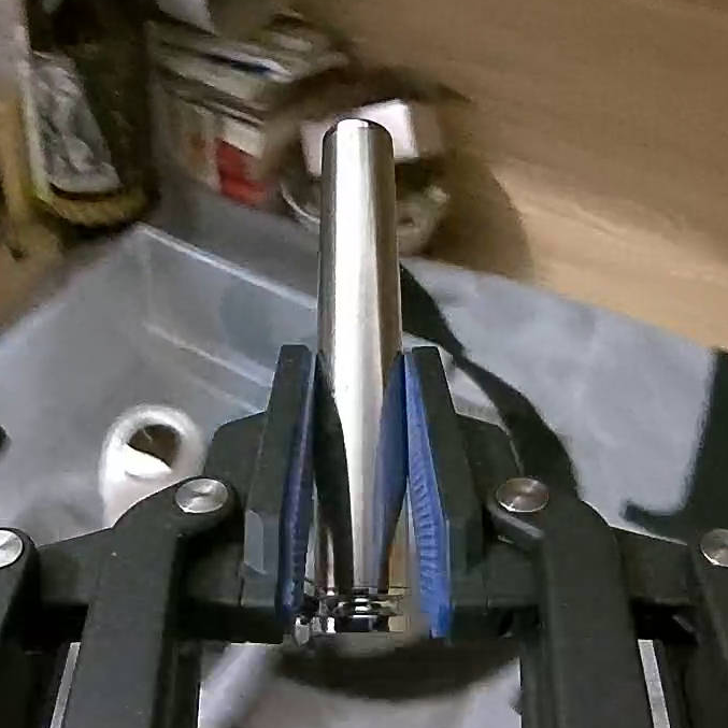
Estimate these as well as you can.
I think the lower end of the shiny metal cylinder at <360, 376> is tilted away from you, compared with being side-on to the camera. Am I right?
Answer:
No.
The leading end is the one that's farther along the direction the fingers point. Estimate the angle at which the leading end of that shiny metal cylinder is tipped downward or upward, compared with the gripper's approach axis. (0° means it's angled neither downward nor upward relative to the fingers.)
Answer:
37° upward.
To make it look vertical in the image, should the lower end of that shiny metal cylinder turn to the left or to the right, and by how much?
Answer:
Turn it 1° to the right.
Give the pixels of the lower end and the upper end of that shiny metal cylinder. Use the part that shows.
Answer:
<355, 629> and <363, 119>
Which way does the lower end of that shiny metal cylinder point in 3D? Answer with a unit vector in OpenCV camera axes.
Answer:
(-0.01, 0.91, -0.41)
